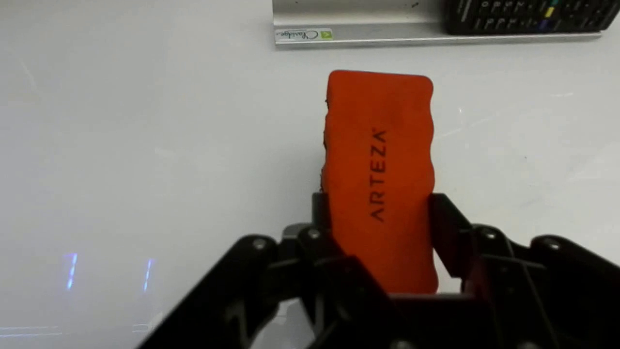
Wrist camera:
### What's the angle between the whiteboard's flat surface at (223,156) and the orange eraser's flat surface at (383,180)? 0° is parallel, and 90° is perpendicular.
16°

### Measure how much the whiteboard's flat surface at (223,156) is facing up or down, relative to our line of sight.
up by 32°

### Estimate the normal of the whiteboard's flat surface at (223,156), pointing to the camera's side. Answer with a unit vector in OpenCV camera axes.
(0.07, -0.48, -0.88)

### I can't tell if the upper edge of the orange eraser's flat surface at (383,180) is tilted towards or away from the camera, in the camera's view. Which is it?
away

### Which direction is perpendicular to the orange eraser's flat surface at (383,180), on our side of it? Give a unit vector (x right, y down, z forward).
(0.04, -0.22, -0.97)

